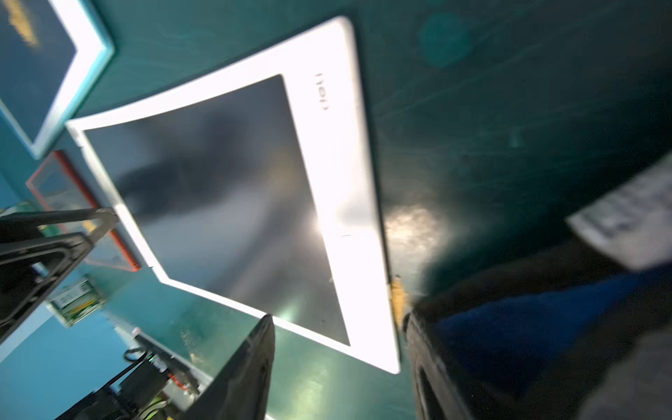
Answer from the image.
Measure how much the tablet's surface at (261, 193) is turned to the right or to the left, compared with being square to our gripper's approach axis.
To the left by 26 deg.
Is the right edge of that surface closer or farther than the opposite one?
Closer.
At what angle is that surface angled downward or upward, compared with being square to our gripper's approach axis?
Downward by 3 deg.
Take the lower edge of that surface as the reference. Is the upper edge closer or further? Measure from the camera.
Closer.
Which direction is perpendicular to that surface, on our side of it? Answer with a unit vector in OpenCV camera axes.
(-0.44, 0.47, -0.76)
